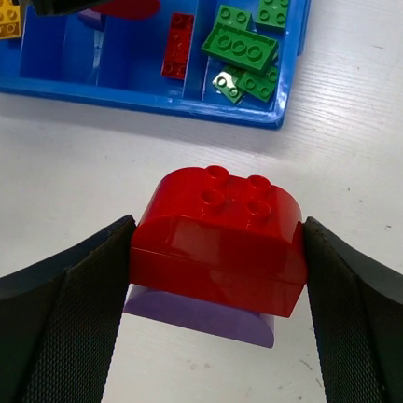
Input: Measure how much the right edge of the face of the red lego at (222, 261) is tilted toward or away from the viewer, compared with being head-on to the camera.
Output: Toward by 7°.
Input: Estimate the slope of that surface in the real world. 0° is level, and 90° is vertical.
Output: 28°.
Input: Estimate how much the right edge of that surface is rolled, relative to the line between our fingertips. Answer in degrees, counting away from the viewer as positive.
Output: -4
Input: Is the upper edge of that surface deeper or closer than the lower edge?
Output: Closer.
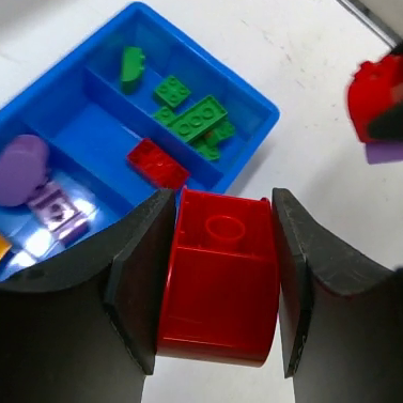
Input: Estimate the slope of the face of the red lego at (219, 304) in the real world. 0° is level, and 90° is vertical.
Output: 20°.
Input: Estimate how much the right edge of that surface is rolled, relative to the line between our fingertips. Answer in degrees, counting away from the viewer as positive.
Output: 4
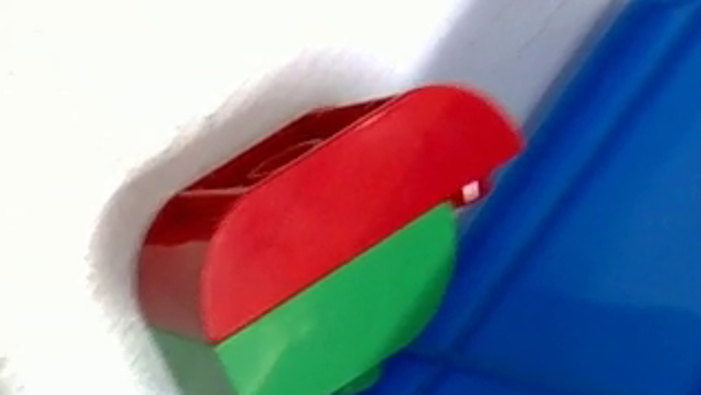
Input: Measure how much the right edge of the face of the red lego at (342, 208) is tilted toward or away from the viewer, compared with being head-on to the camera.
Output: Away by 31°.
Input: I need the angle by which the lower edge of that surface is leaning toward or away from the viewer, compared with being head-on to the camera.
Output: Toward by 1°.
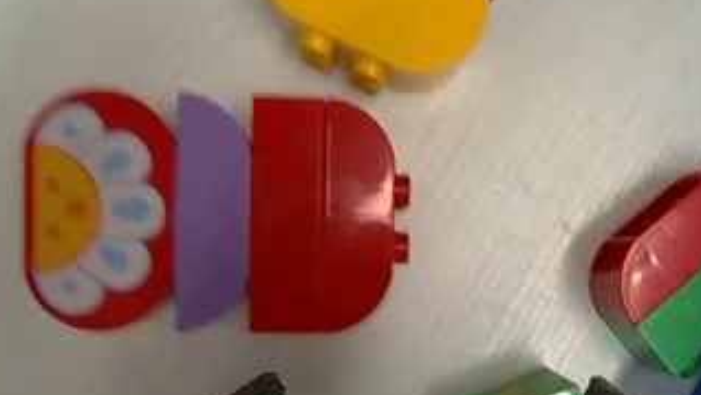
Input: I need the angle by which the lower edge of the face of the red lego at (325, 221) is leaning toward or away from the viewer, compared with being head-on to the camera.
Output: Toward by 3°.
